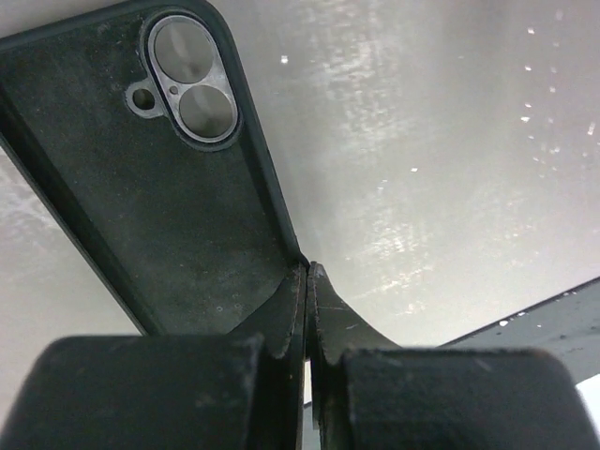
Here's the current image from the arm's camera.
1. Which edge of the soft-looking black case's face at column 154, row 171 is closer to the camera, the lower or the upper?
The upper edge.
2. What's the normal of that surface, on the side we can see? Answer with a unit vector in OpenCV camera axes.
(0.21, 0.45, -0.87)
